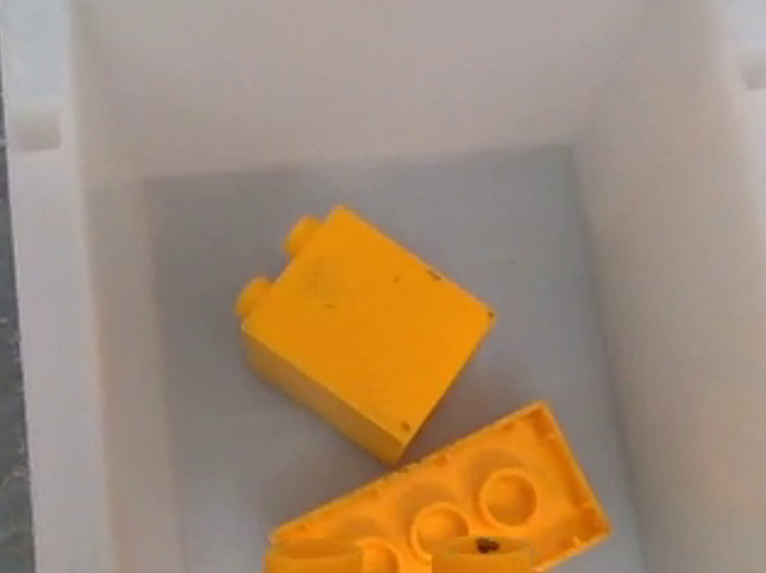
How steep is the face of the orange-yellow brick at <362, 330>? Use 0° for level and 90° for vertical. 2 deg
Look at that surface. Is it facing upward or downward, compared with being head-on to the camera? upward
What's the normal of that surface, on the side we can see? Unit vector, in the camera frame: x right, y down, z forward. [0.07, -0.28, -0.96]
